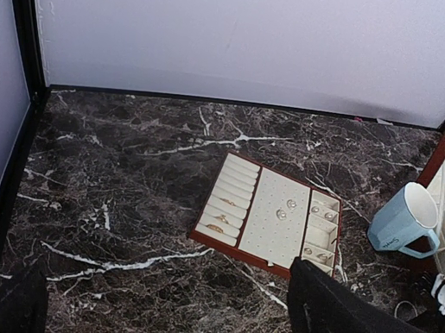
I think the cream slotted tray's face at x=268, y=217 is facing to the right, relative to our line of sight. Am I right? yes
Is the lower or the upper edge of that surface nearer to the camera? the lower edge
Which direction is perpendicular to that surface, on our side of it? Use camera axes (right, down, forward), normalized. x=0.30, y=-0.58, z=-0.76
